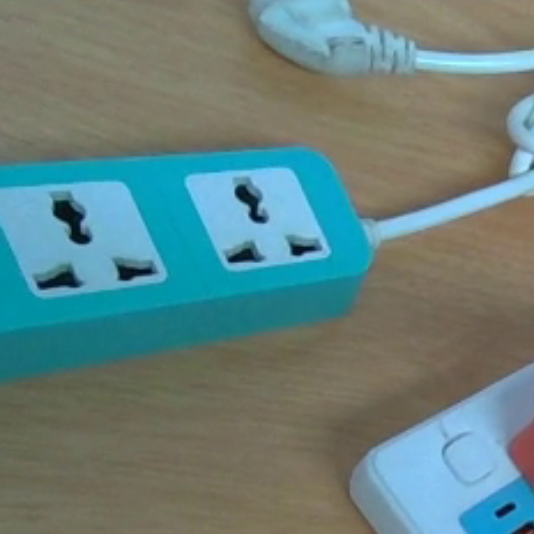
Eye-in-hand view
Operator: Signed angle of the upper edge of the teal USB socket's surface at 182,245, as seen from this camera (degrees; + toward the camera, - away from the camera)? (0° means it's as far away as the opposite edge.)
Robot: -31
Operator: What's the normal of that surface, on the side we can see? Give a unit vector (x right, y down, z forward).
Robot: x=0.17, y=-0.50, z=-0.85
